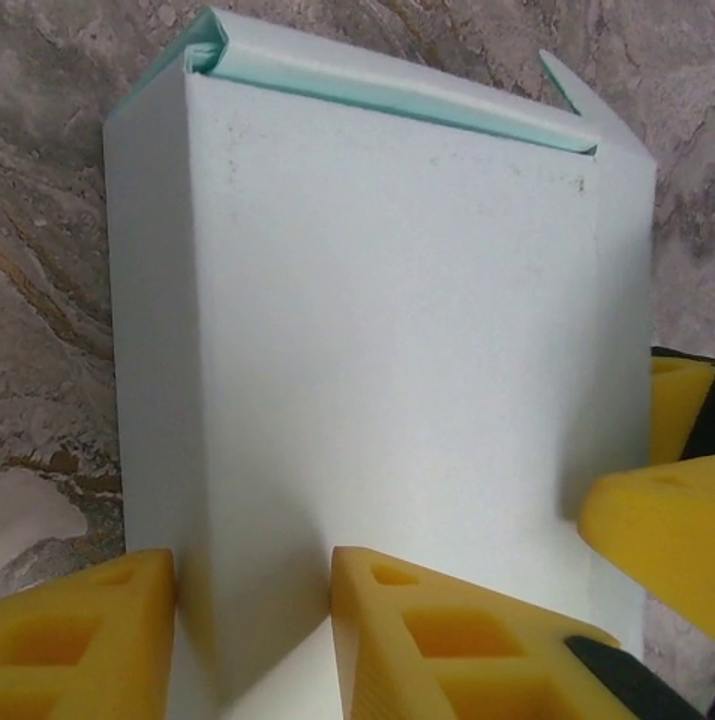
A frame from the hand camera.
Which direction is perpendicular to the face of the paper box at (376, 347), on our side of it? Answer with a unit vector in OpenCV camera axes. (0.68, 0.04, -0.73)
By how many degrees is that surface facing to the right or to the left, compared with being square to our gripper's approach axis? to the right by 35 deg
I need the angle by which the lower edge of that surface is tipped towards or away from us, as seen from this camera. away from us by 2 deg
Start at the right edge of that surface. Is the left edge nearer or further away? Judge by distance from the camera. nearer
